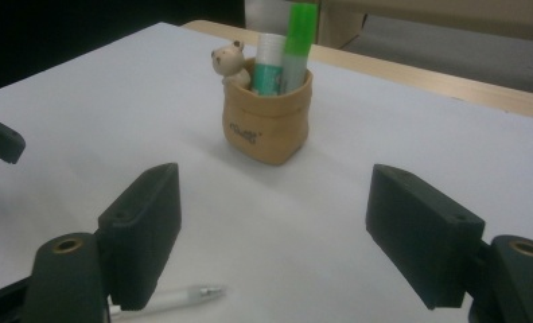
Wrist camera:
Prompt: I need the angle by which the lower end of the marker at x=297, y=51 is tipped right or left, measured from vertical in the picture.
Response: 10 degrees left

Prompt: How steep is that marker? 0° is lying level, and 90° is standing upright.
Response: 65 degrees

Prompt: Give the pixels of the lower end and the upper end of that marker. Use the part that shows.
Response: x=289, y=94 and x=306, y=3

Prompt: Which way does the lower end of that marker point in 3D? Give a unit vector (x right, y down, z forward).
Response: (-0.16, 0.92, 0.36)

